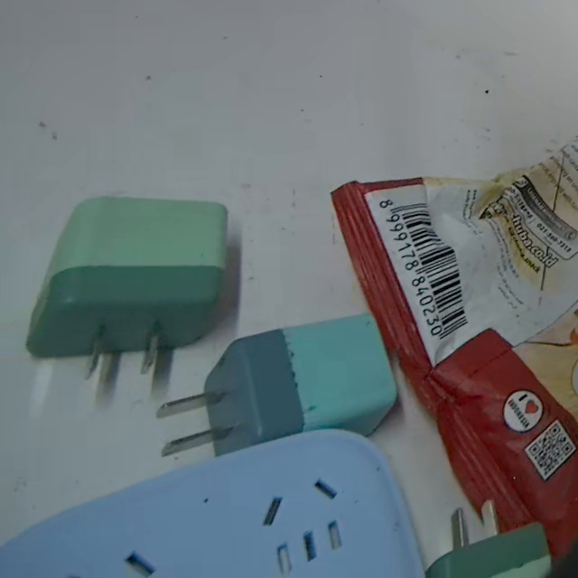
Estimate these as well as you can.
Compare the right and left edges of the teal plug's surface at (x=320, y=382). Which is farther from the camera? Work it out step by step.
Normal (right, down, forward): x=0.29, y=-0.57, z=-0.77
Result: right
